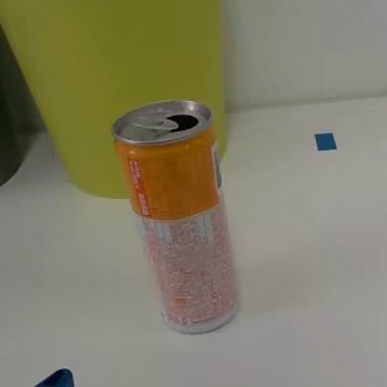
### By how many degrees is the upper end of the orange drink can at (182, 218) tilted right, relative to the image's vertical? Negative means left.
-12

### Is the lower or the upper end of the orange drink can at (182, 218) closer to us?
upper

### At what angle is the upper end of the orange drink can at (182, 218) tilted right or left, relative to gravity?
1 degree left

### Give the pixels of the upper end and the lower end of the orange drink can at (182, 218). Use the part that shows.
(157, 103) and (207, 331)

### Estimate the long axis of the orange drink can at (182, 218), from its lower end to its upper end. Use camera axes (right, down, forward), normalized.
x=-0.17, y=-0.86, z=-0.49

